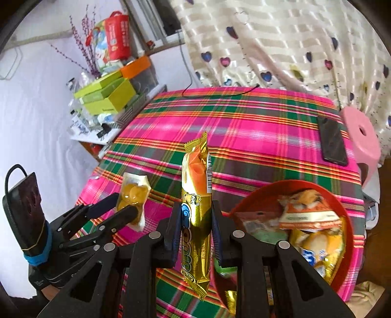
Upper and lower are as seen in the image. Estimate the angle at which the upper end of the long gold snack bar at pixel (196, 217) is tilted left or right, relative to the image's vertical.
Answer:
0°
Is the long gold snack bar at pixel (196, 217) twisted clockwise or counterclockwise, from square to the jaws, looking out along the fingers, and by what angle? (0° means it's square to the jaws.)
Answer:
0°
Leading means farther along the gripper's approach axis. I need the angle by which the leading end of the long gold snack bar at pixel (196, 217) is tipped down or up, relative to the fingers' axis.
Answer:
up by 65°
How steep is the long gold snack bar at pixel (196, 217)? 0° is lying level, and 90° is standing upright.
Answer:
26°
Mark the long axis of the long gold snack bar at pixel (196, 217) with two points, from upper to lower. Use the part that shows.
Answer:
(197, 132) and (195, 299)
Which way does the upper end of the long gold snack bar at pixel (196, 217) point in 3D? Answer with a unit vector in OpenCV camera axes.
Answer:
(0.01, -0.97, 0.23)
